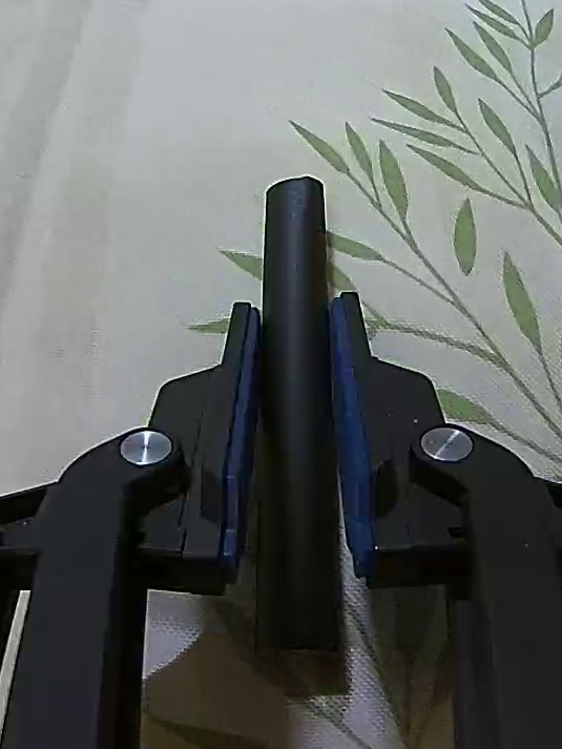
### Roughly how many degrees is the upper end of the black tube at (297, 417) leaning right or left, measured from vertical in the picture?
2° left

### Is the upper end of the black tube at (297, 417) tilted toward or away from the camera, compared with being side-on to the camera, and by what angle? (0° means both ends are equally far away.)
19° away

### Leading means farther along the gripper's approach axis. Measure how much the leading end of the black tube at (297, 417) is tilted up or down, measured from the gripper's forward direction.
35° up

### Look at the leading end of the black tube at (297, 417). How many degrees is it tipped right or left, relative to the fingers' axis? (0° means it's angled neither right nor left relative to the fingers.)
1° left

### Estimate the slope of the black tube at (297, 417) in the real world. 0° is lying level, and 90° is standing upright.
1°

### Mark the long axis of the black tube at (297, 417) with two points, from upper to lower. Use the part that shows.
(291, 178) and (304, 652)

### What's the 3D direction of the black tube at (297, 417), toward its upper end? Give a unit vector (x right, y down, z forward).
(-0.01, -0.94, 0.35)

